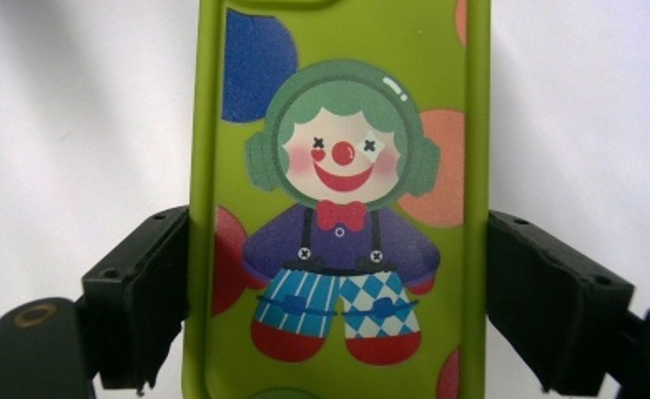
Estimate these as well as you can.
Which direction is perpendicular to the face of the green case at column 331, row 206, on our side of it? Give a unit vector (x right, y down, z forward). x=0.04, y=-0.05, z=-1.00
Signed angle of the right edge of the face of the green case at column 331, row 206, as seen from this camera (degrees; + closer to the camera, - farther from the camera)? -4
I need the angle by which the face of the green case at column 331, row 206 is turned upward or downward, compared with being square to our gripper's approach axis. Upward by 21°
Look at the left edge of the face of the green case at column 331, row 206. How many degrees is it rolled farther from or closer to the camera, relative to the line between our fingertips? Farther from the camera by 2°
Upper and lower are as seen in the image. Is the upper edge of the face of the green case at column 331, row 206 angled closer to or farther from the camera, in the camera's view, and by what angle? Farther from the camera by 2°
